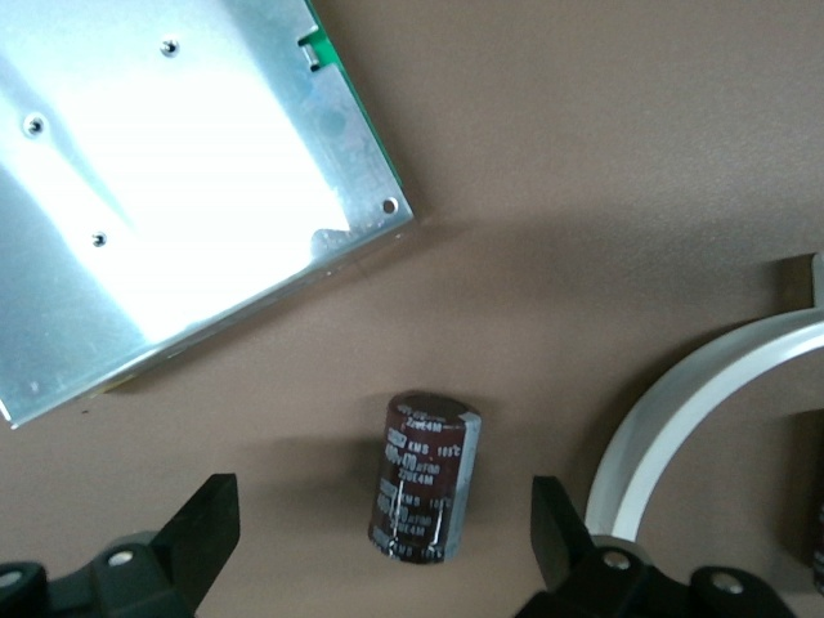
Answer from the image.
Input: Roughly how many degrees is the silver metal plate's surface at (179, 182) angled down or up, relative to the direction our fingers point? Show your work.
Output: Normal (right, down, forward): [-0.03, 0.11, -0.99]
Fingers: [0.01, -0.08, 1.00]
Result: Down by 2 degrees.
